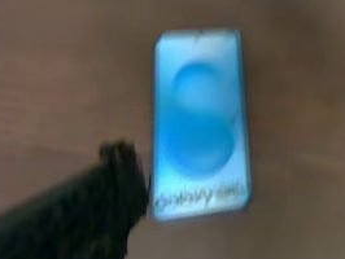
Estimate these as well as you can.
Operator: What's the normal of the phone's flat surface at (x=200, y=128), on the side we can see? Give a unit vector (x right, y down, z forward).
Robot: [-0.14, -0.25, -0.96]
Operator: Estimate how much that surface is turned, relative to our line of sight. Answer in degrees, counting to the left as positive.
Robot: 5
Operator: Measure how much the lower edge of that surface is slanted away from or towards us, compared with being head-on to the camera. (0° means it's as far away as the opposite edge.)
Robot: 14 degrees towards
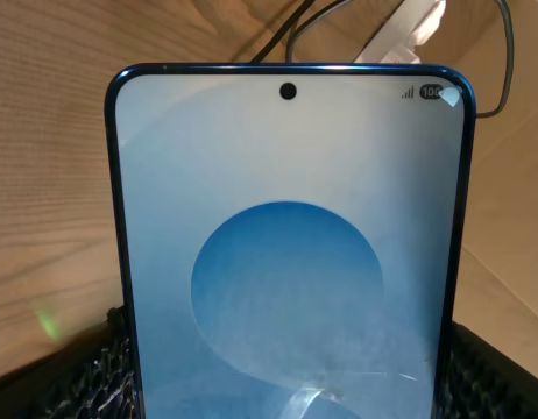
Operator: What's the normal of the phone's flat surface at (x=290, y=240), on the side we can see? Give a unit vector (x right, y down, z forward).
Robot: [-0.06, 0.22, -0.97]
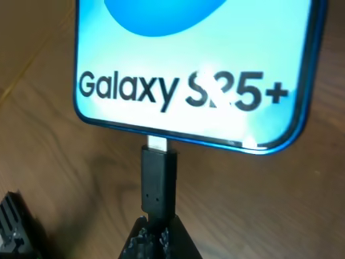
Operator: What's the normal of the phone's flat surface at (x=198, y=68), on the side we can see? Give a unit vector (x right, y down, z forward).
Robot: [-0.43, 0.03, -0.90]
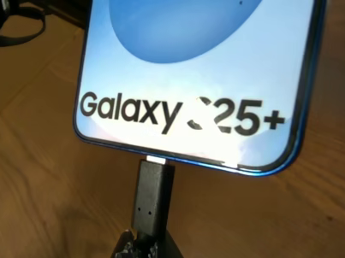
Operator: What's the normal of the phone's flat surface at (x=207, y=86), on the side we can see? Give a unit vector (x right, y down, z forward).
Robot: [-0.36, -0.13, -0.93]
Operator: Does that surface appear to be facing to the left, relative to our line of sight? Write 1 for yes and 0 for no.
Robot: 1
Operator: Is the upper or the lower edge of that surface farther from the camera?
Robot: upper
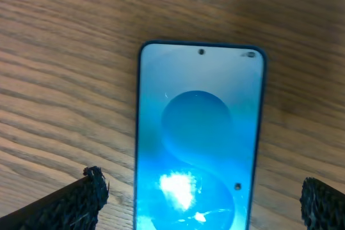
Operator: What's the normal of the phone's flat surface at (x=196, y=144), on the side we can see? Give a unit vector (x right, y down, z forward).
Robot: [-0.20, 0.12, -0.97]
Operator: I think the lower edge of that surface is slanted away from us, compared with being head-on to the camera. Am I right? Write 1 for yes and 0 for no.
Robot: 1
